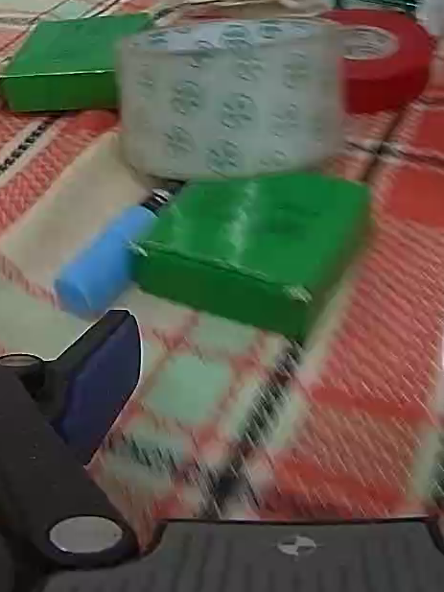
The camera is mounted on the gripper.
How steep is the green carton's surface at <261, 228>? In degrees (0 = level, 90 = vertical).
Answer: 0°.
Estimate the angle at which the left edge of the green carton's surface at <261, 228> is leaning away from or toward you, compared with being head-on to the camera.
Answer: Away by 3°.
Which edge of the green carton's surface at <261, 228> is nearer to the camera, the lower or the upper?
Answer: Lower.
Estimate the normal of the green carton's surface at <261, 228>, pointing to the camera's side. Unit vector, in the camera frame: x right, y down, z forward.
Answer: (-0.07, -0.71, -0.70)
